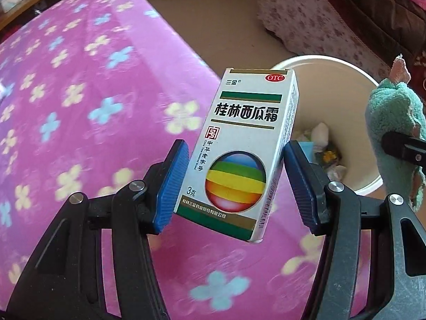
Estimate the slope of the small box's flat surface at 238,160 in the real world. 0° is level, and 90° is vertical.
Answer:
20°.
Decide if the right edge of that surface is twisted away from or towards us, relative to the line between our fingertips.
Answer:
Towards.
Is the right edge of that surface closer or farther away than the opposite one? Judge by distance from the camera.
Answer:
Closer.
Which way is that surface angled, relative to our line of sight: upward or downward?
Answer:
Up.
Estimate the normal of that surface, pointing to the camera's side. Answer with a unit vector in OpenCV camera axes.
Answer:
(-0.41, -0.23, -0.88)
